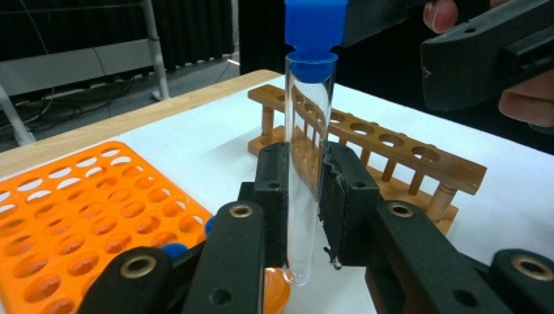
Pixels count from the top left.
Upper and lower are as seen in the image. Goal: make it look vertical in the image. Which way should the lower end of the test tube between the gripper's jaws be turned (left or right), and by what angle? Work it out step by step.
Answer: Ends: lower (297, 284); upper (313, 53)
Result: turn it 4 deg right
